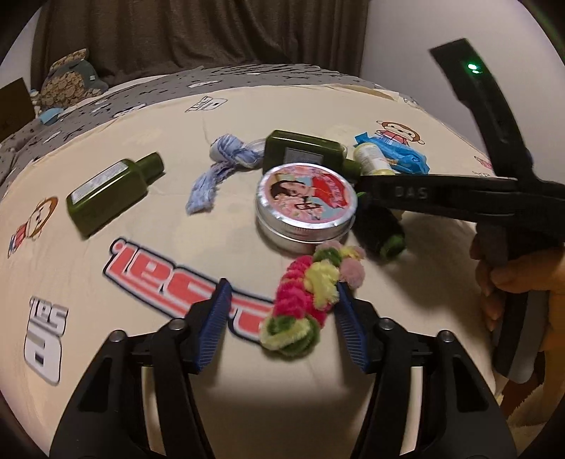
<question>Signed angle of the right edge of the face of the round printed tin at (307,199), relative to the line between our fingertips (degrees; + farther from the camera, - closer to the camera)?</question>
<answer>3</answer>
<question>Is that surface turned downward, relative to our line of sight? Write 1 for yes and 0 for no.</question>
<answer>0</answer>
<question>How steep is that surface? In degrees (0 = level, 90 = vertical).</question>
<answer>4 degrees</answer>
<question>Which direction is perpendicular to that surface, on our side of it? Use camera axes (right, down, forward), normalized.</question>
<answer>[0.07, -0.60, -0.79]</answer>
